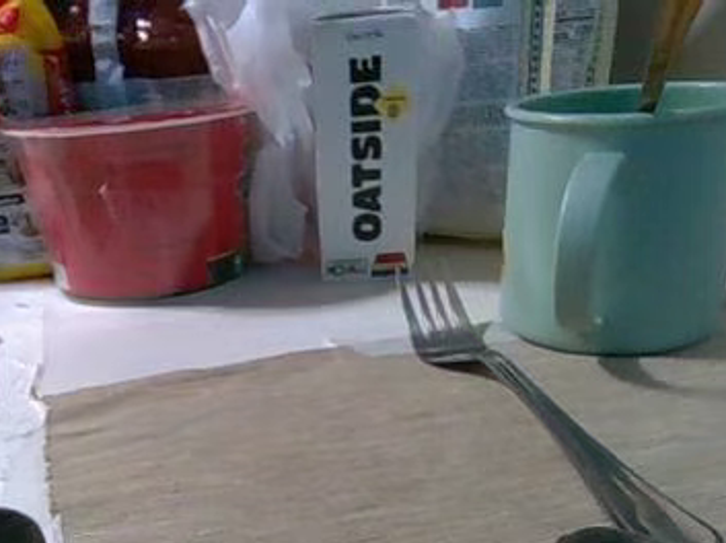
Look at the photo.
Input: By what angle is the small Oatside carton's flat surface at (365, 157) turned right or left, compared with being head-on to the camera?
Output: 0 degrees
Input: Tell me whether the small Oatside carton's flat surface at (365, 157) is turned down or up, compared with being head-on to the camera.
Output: Down
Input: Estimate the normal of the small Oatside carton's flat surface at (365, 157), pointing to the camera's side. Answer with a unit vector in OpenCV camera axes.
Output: [-0.01, 0.37, -0.93]
